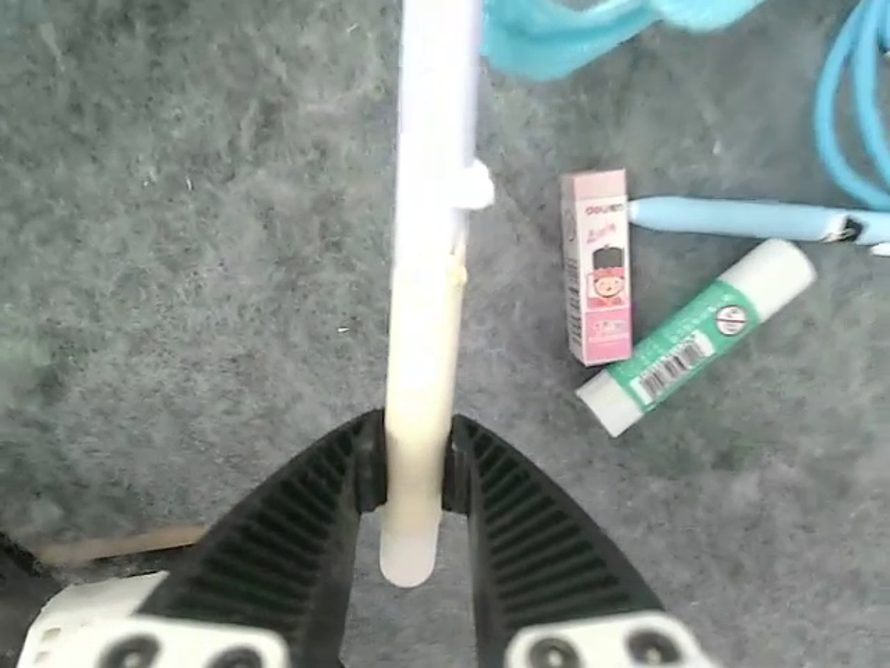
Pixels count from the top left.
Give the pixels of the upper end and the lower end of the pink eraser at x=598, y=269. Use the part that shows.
x=595, y=171 and x=601, y=365

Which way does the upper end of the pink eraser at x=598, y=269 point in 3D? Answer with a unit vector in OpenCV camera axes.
(-0.08, -0.98, -0.20)

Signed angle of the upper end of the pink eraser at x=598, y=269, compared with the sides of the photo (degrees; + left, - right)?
2

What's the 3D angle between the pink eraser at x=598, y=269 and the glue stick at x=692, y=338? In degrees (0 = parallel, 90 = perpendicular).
57°

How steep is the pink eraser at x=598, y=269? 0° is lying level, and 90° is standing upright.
1°

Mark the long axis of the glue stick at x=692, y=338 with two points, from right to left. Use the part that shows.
x=799, y=250 and x=596, y=417

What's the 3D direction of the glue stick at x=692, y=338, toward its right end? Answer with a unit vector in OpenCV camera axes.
(0.78, -0.63, 0.01)

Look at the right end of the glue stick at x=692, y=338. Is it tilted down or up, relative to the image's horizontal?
Up

